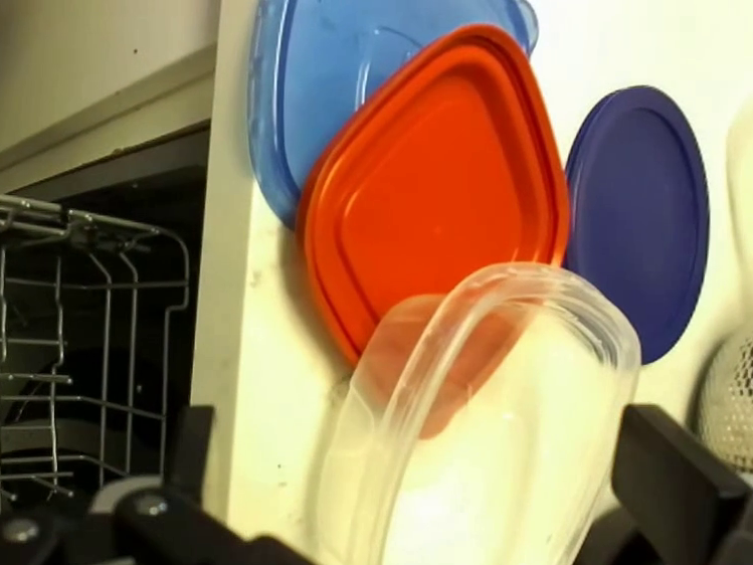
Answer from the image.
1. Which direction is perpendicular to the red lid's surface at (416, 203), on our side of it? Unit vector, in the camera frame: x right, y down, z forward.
[0.71, 0.08, -0.70]
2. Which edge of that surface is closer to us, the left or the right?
The left edge.
